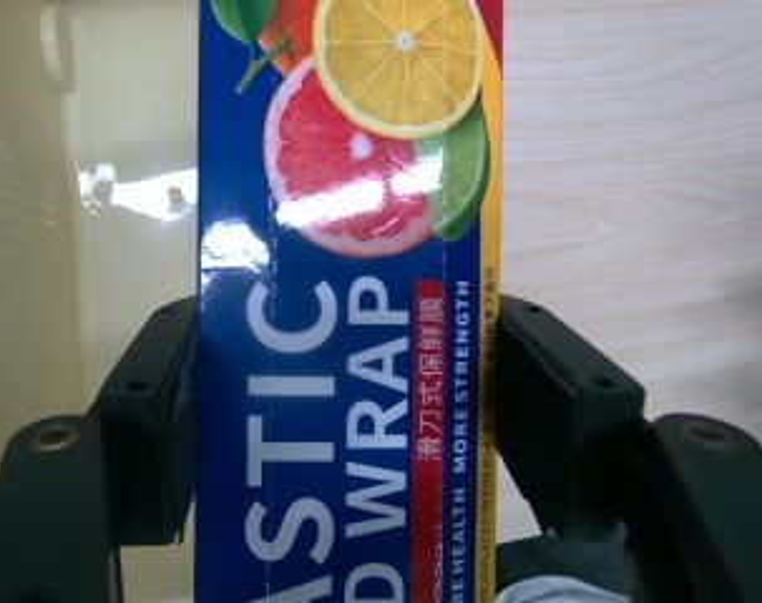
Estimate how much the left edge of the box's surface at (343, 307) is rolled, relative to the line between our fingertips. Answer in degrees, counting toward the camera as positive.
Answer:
4
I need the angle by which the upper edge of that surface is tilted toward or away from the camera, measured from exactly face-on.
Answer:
0 degrees
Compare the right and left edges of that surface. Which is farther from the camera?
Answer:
The right edge
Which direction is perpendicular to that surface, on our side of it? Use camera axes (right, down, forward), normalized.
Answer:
[0.22, 0.00, -0.98]
